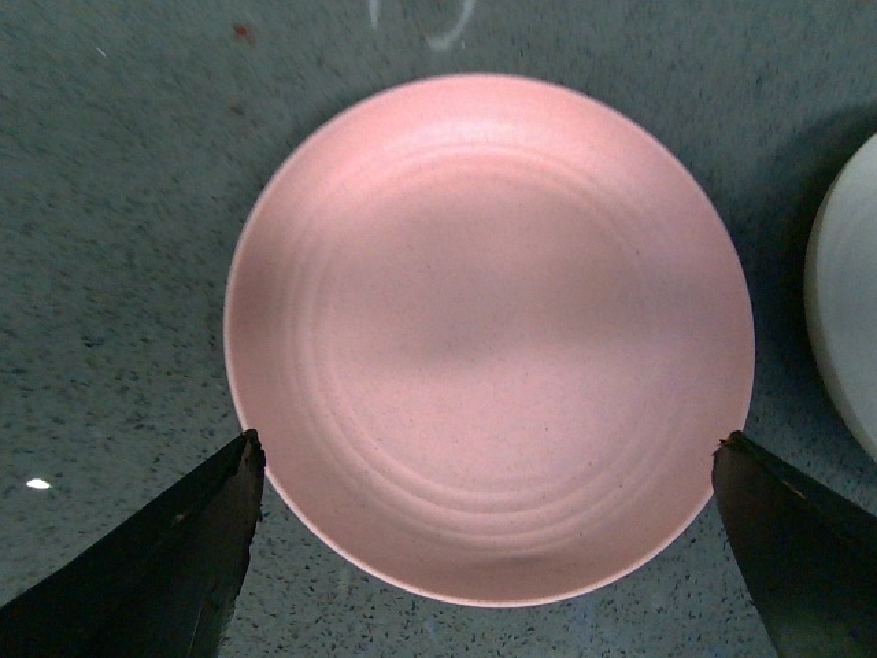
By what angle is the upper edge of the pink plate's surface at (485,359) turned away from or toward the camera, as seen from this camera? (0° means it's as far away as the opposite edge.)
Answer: away from the camera by 10°
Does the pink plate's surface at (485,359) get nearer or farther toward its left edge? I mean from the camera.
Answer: nearer
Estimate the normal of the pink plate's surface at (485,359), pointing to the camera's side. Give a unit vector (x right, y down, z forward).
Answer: x=0.08, y=-0.23, z=-0.97
